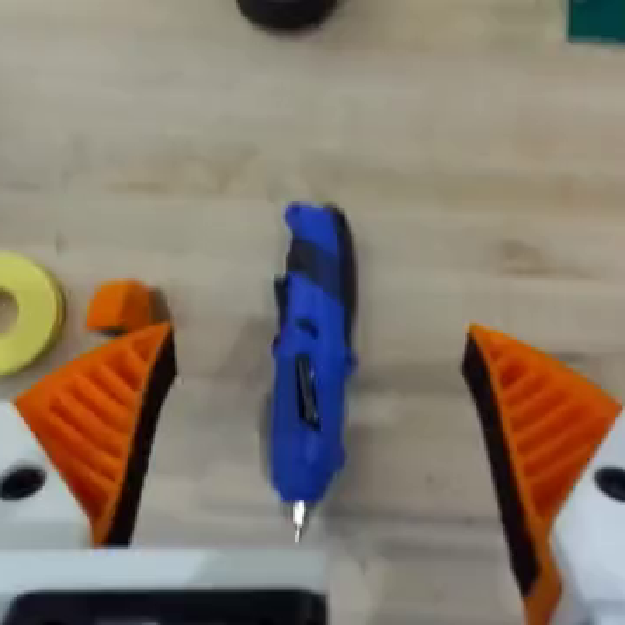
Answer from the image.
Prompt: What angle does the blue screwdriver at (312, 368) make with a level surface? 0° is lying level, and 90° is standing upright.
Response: 1°.

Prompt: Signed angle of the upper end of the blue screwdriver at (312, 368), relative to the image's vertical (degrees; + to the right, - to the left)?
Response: 5

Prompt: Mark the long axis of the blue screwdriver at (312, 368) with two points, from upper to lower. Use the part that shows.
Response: (326, 205) and (297, 540)

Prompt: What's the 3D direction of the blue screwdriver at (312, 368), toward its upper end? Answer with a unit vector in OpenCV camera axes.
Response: [0.09, -0.98, 0.20]

